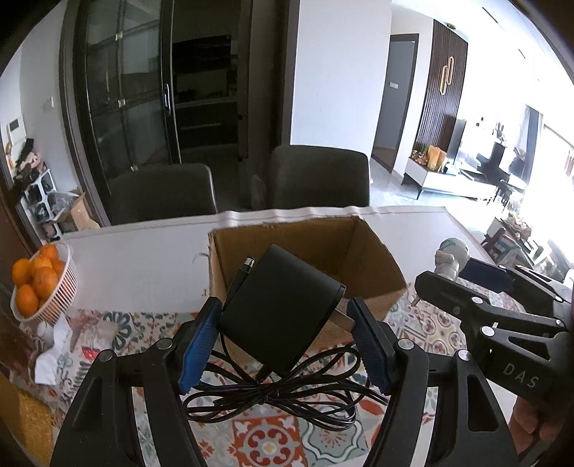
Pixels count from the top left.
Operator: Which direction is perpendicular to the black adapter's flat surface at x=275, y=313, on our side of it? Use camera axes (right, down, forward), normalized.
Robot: (-0.08, -0.29, -0.95)
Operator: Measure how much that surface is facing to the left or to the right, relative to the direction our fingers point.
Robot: Left by 7 degrees
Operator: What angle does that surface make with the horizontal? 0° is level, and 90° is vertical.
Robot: 33 degrees
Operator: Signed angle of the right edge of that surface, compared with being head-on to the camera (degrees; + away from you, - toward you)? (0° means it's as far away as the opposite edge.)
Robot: -7
